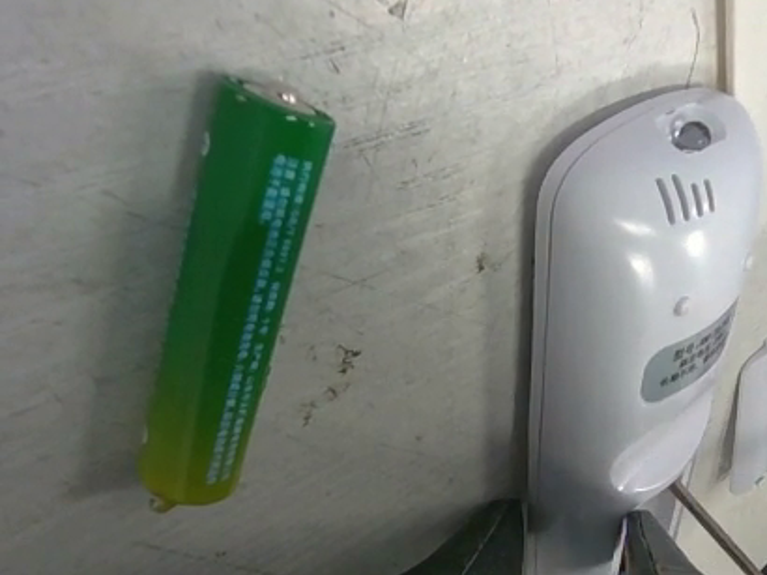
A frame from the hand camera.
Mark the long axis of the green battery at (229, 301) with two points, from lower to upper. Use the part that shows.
(176, 511) and (285, 87)
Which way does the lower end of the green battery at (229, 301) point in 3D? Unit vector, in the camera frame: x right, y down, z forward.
(-0.32, 0.90, 0.29)
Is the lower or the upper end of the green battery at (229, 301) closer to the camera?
Upper.
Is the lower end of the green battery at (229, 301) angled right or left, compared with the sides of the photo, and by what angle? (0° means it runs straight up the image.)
Left by 14°.
